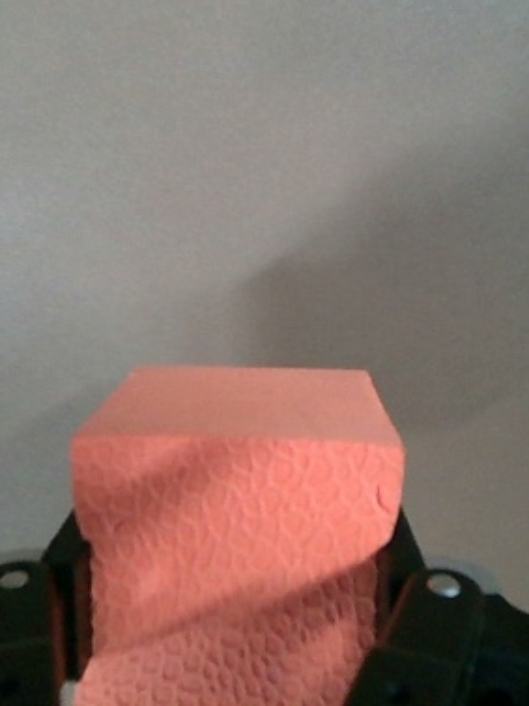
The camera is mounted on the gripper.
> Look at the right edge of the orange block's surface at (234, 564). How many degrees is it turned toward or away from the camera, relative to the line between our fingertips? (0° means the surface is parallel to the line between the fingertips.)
2 degrees away from the camera
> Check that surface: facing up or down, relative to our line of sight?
down
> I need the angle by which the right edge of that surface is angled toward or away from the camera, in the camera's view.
3 degrees toward the camera
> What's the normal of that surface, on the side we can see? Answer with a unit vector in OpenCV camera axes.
[-0.01, 0.18, -0.98]
